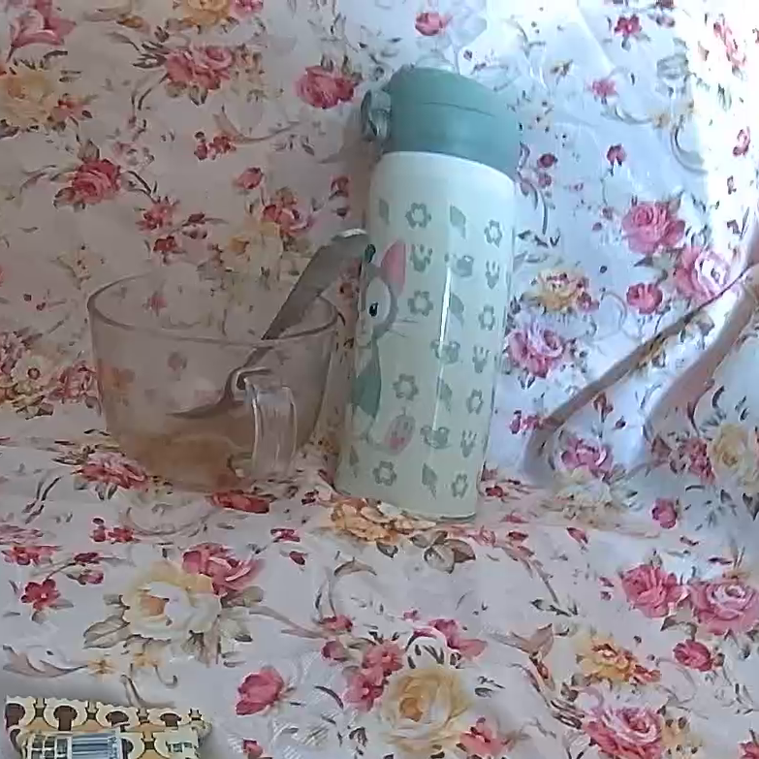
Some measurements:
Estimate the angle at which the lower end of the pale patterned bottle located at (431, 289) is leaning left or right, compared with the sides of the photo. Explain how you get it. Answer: Ends: lower (404, 511); upper (439, 70)
Result: 5 degrees left.
